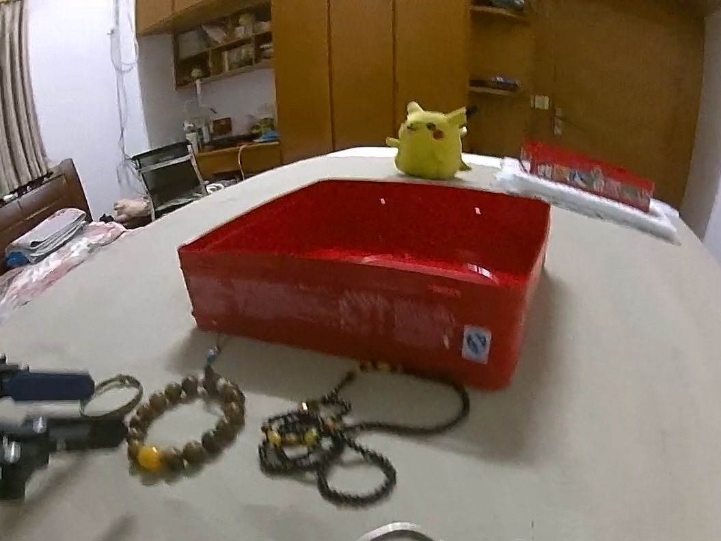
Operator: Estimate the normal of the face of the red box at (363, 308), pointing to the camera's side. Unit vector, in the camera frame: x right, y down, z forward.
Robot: [-0.43, 0.35, -0.83]
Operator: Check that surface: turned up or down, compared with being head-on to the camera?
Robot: Down.
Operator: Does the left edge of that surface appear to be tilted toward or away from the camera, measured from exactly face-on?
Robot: Away.
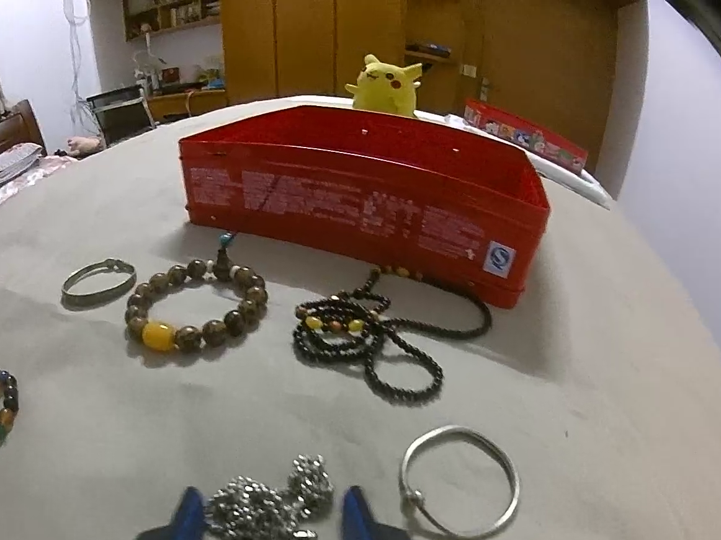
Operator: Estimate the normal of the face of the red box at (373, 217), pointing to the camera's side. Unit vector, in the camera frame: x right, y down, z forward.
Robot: [-0.32, 0.43, -0.85]
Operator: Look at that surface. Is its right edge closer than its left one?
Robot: Yes.
